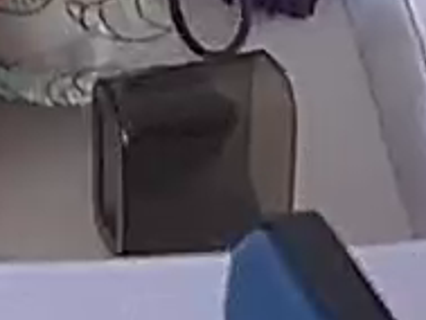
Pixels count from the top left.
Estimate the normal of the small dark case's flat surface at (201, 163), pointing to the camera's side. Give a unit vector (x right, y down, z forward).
(0.46, 0.21, -0.86)

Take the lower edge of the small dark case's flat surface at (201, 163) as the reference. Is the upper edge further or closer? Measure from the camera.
Closer

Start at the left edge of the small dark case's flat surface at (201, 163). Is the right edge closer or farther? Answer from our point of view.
Farther

